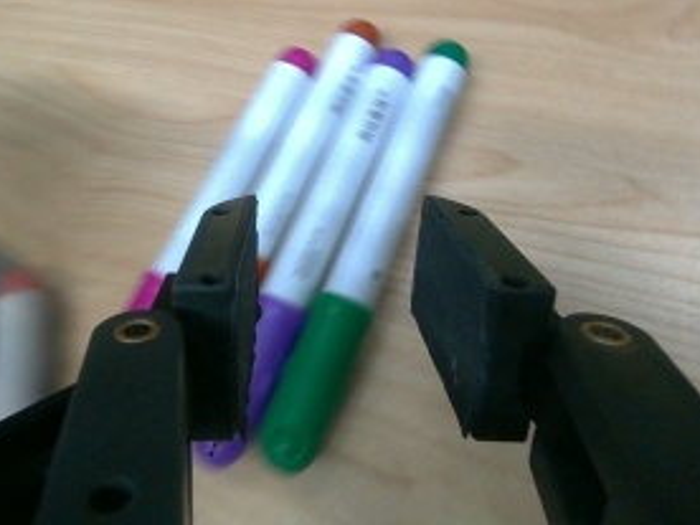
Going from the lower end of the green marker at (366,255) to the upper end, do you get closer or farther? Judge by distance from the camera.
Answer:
farther
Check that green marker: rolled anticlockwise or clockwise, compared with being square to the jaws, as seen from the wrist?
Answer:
clockwise
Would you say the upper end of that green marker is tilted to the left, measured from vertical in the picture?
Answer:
nope
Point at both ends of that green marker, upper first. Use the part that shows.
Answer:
(455,42) and (276,467)
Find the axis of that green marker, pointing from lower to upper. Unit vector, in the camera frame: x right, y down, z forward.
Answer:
[0.38, -0.90, 0.23]
